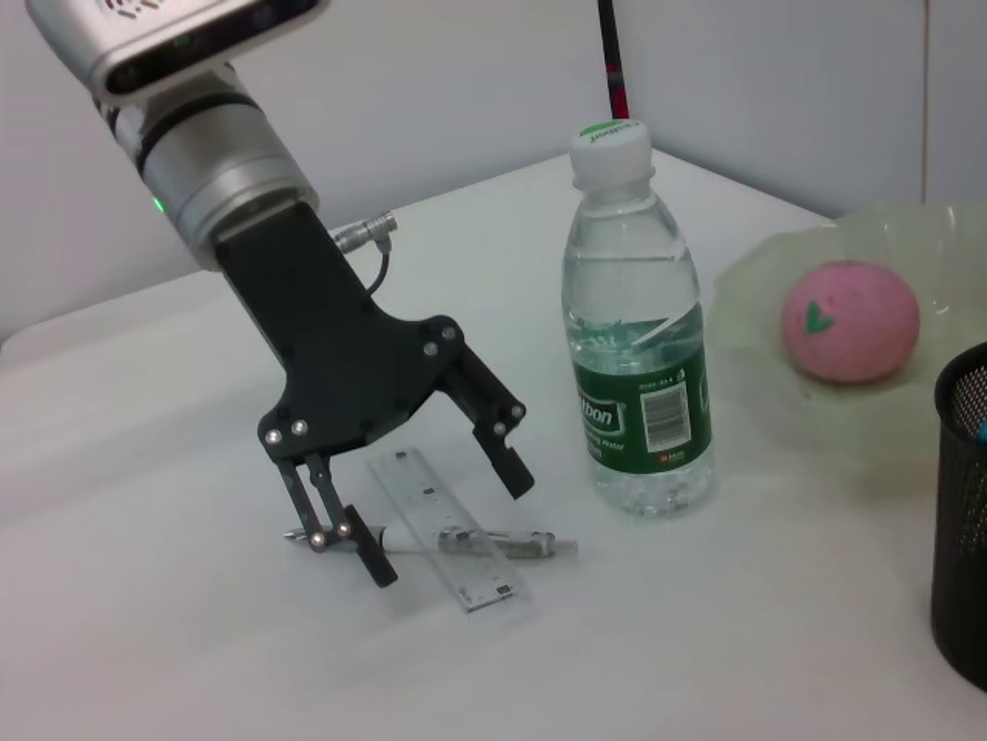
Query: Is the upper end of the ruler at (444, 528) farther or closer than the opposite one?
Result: Farther
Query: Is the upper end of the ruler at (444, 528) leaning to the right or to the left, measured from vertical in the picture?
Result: Left
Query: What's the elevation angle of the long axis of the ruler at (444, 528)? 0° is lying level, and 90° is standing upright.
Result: 1 deg
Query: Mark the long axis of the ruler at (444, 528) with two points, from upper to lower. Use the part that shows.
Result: (384, 450) and (505, 608)
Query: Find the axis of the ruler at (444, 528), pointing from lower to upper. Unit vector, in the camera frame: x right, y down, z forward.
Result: x=-0.43, y=-0.37, z=0.82
